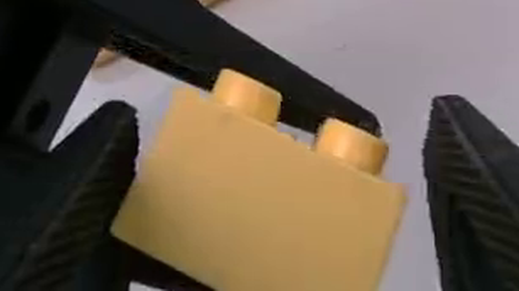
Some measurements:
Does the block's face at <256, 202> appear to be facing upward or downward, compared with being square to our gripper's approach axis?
Up.
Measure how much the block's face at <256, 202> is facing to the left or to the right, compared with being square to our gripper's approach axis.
Left by 1°.
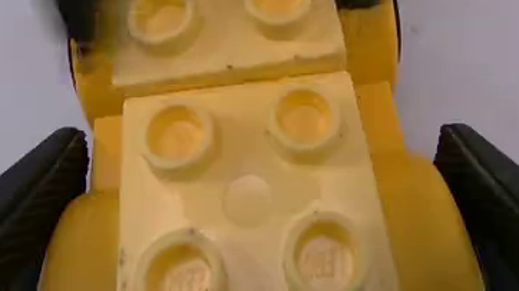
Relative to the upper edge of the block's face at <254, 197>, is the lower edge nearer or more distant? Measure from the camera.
Nearer.
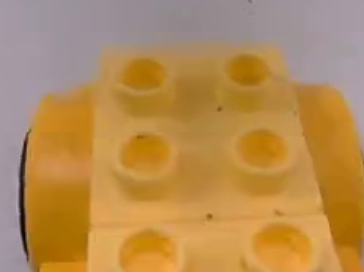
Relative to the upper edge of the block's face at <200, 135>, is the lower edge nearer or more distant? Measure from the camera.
Nearer.
